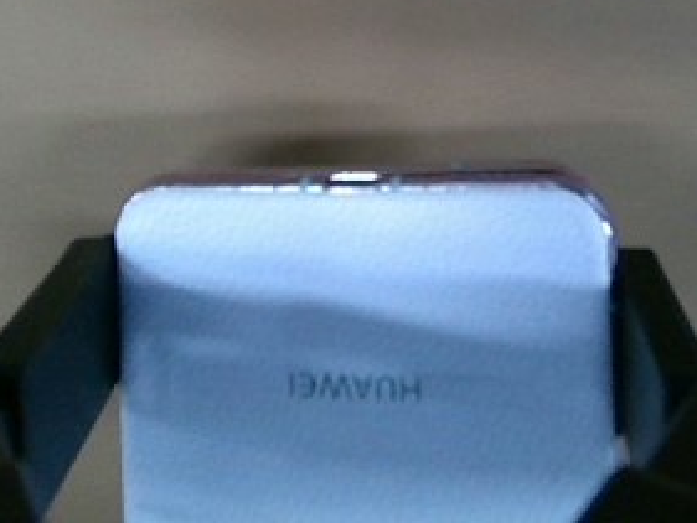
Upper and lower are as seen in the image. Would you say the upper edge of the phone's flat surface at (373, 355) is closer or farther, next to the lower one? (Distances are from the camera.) closer
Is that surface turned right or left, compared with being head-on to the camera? left
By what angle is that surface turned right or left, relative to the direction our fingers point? left by 7 degrees
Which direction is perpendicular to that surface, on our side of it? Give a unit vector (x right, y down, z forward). x=-0.20, y=0.28, z=-0.94
